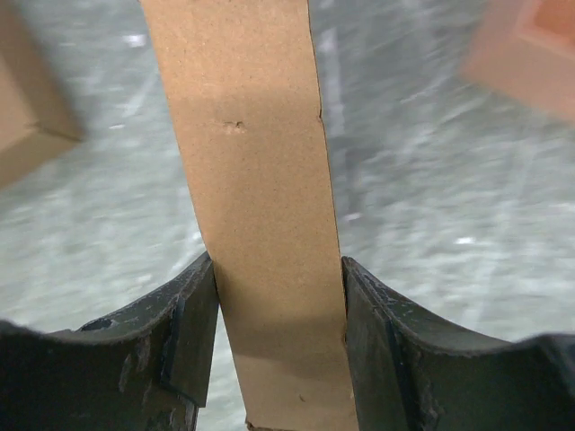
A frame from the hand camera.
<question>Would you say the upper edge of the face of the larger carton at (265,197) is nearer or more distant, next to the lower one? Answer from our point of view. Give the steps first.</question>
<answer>Normal (right, down, forward): (-0.06, 0.32, -0.94)
Result: nearer</answer>
